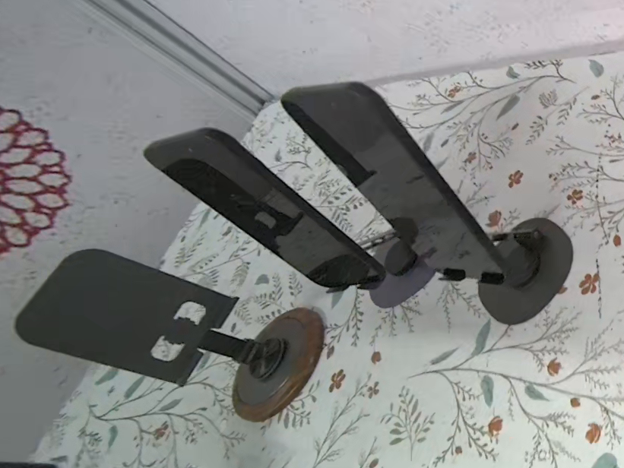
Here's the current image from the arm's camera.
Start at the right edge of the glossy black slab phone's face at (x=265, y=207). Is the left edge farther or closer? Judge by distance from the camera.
Farther
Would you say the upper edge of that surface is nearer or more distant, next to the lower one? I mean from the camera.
Nearer
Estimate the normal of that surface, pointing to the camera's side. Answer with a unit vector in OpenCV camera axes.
(-0.46, 0.76, -0.45)
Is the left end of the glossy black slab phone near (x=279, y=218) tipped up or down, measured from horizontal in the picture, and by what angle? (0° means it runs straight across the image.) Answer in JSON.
{"direction": "up", "degrees": 38}
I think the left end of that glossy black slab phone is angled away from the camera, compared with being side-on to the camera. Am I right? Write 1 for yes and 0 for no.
0
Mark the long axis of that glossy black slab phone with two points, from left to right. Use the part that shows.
(x=167, y=131) and (x=372, y=290)
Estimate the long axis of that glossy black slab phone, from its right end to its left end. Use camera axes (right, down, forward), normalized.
(-0.68, -0.63, -0.37)
